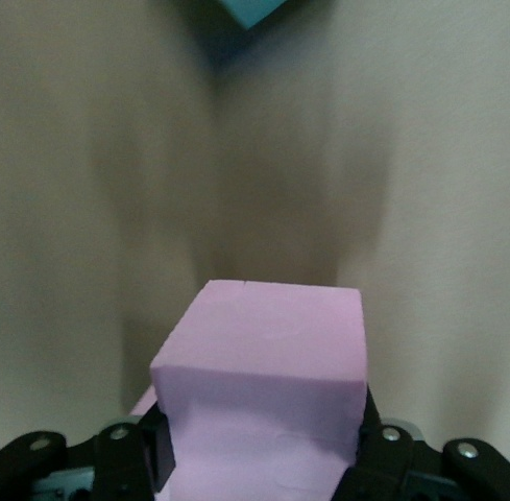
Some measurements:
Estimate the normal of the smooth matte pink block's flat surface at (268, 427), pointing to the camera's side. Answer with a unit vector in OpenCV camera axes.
x=-0.19, y=0.34, z=-0.92

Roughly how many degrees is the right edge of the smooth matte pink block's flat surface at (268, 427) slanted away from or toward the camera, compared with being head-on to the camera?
12 degrees toward the camera

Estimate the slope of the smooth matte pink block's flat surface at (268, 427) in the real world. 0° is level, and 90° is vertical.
4 degrees

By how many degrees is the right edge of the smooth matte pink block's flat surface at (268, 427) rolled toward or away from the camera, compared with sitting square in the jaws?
6 degrees toward the camera

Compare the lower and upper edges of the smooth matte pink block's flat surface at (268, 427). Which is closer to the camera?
the upper edge

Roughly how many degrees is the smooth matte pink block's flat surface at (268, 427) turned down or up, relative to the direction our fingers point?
15 degrees down

